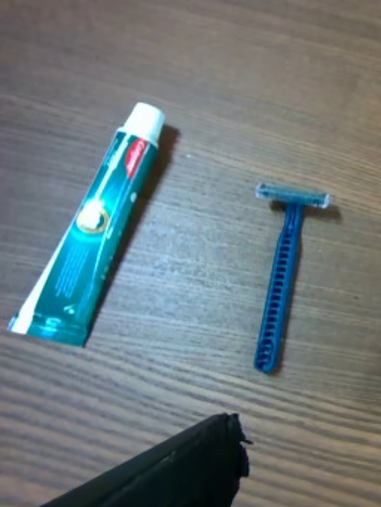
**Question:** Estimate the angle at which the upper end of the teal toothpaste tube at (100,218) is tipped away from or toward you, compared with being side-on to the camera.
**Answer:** Away from me by 5°.

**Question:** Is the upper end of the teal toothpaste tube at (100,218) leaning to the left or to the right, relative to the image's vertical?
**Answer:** To the right.

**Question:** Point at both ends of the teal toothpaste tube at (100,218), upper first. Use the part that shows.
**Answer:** (150,105) and (45,339)

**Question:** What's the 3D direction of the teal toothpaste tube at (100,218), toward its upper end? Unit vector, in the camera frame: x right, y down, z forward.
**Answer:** [0.33, -0.94, 0.07]

